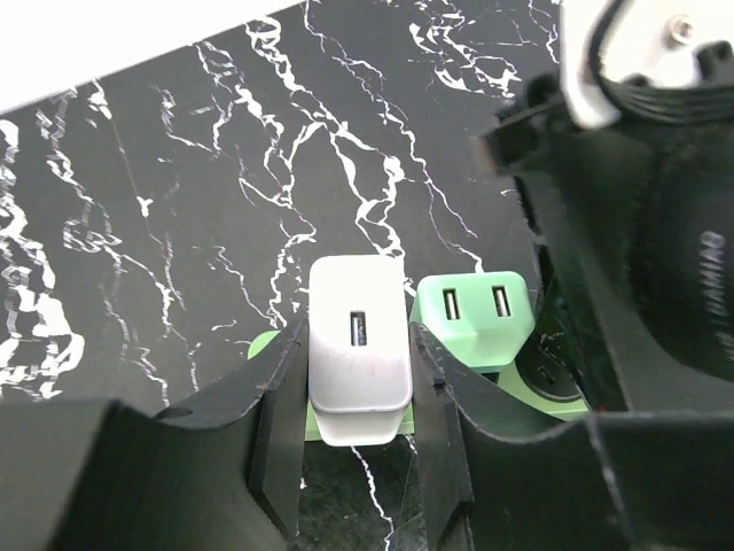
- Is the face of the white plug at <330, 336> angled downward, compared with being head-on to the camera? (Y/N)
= N
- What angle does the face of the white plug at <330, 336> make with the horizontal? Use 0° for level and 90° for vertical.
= 8°
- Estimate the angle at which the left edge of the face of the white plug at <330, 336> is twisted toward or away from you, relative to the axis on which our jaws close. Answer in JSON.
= {"direction": "toward", "degrees": 1}
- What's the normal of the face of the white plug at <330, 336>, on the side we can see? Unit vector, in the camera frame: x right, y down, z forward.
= [0.02, -0.53, -0.85]
